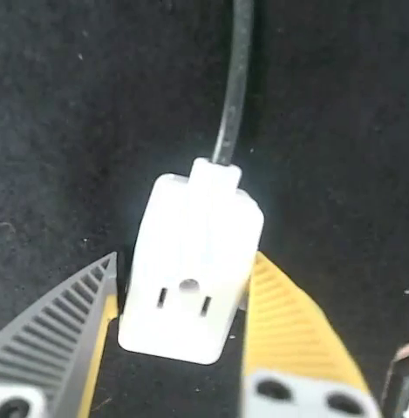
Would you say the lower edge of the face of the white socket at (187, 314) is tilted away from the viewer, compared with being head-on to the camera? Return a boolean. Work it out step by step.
Normal (right, down, forward): x=0.10, y=0.28, z=-0.95
Result: true

